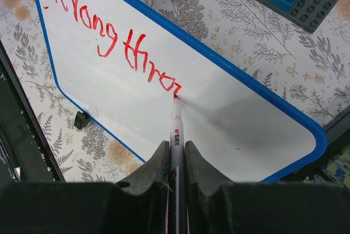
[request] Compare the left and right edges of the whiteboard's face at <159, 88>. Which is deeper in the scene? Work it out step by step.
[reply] Normal (right, down, forward): (-0.56, 0.56, -0.60)
Result: the left edge
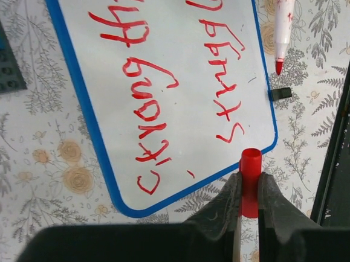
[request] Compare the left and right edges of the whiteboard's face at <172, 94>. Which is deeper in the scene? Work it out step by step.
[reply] Normal (right, down, forward): (0.57, -0.07, -0.82)
Result: the right edge
